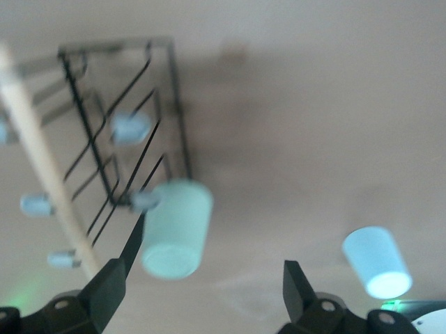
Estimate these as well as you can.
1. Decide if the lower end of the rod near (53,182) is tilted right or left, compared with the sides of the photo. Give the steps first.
Ends: lower (96,275); upper (3,75)
Result: Right.
